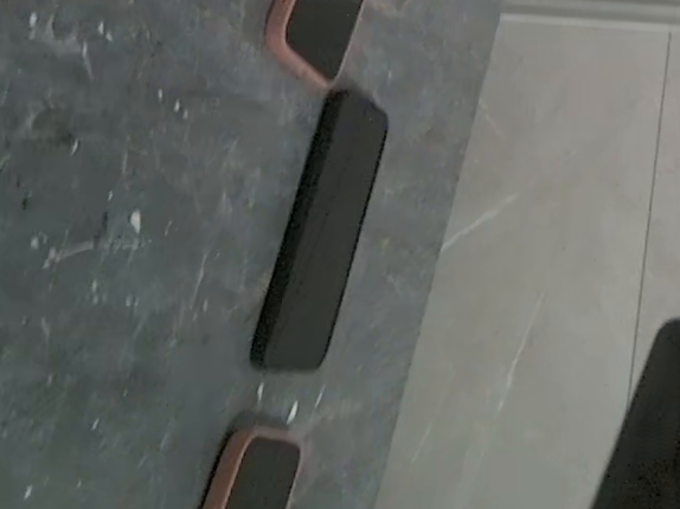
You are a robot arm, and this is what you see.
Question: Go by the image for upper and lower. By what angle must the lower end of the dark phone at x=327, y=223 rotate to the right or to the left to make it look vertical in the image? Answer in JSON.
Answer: {"turn": "right", "degrees": 16}

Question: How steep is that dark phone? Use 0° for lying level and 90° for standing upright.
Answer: 1 deg.

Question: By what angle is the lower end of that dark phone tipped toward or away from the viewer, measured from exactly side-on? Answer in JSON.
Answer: {"direction": "toward", "degrees": 5}

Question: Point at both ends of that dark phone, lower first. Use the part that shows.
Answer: x=285, y=371 and x=364, y=92

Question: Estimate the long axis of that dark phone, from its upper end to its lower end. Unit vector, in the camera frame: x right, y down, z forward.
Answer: (-0.20, 0.98, -0.05)

